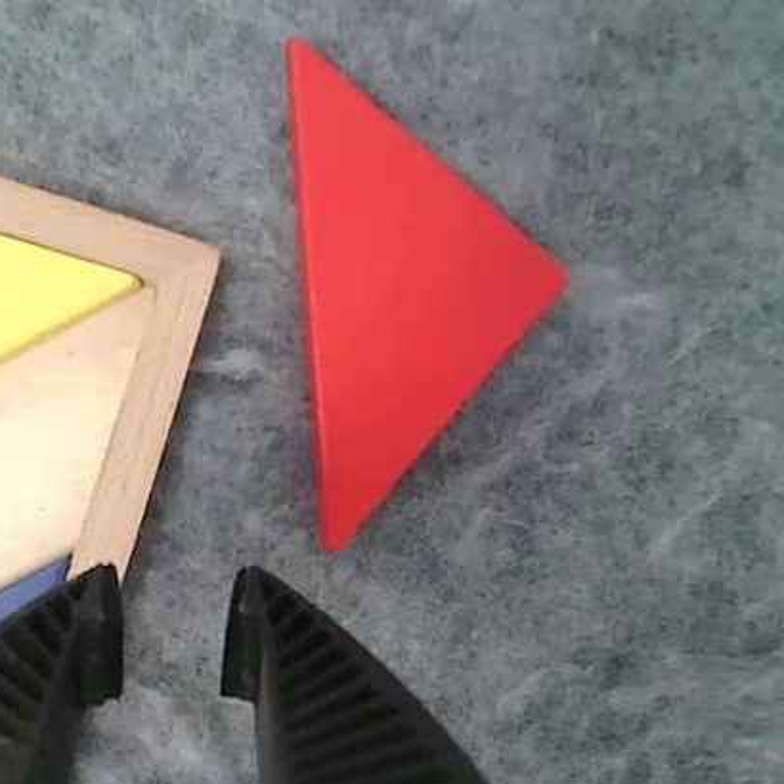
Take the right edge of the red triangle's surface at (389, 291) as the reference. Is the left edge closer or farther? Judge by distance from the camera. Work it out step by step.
Normal (right, down, forward): [0.25, -0.04, -0.97]
Result: Closer.
